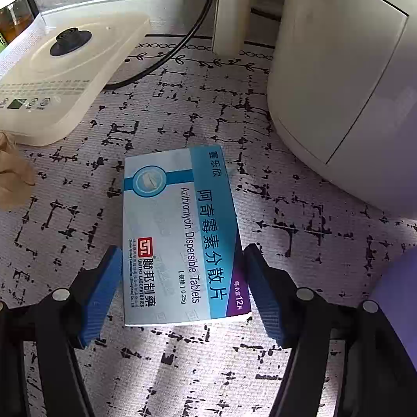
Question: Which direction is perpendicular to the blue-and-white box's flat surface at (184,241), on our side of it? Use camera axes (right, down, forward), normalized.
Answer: (-0.01, -0.42, -0.91)

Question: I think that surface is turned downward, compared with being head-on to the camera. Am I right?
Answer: no

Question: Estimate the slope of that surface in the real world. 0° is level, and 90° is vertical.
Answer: 4 degrees

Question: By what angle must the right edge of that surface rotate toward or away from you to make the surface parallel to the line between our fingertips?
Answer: turn it 7 degrees away from me

